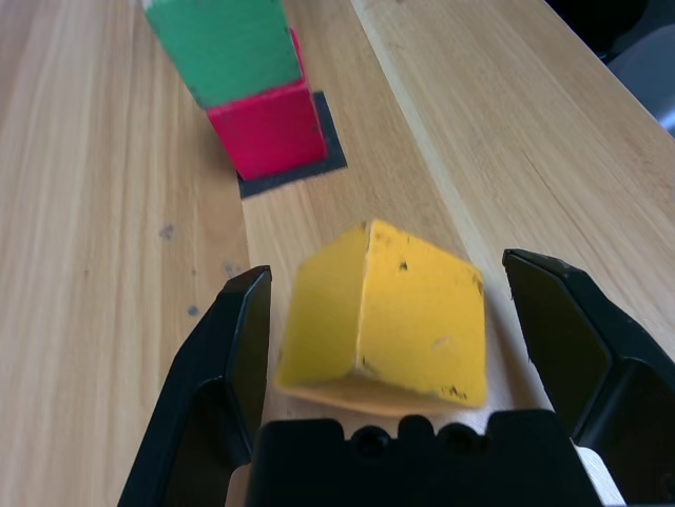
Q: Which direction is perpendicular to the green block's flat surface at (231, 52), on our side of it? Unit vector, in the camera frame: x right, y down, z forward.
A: x=0.21, y=0.82, z=-0.53
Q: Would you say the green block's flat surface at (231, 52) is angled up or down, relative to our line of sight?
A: down
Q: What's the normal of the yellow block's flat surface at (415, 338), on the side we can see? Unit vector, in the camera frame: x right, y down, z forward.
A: x=0.46, y=-0.34, z=-0.82
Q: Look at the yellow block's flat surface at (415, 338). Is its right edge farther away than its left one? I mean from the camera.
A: yes
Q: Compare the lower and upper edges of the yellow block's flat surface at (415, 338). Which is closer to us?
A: the lower edge
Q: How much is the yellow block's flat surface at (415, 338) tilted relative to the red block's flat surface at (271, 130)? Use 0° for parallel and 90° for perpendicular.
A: 76 deg
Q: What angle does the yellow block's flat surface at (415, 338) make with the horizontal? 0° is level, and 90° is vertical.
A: 38 deg
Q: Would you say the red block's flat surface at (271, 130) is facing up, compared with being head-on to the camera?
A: no
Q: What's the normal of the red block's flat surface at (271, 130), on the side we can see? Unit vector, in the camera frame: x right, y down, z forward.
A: x=0.18, y=0.83, z=-0.53
